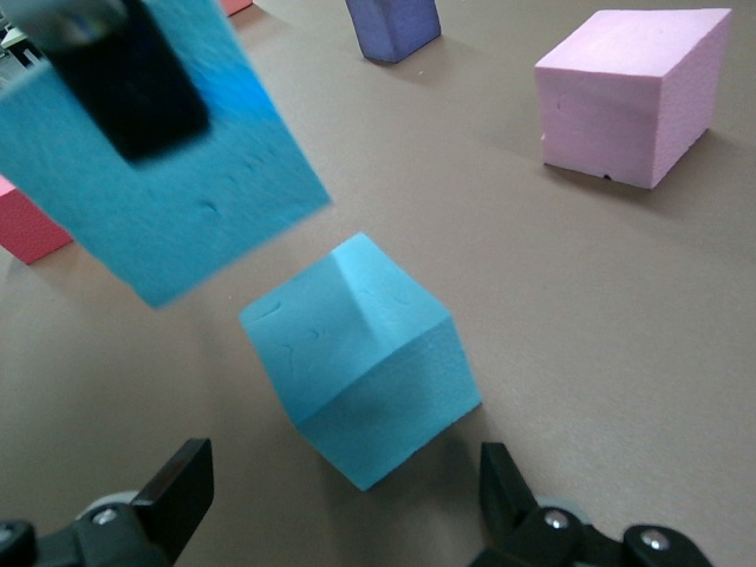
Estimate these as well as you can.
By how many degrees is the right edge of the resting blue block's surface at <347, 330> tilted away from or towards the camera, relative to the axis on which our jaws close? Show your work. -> Normal (right, down, forward): [-0.31, -0.65, -0.69]
Line between the fingertips: [1.00, -0.01, 0.00]
Result: towards the camera by 18 deg
